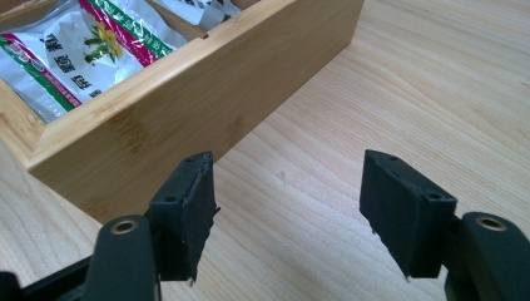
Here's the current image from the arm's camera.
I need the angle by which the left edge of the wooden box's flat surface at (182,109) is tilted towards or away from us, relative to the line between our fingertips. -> 50 degrees towards us
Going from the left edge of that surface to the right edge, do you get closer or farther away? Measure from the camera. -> farther away
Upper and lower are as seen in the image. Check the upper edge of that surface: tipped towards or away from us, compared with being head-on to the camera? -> towards us
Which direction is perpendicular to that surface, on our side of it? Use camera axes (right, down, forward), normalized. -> (0.76, 0.55, -0.35)
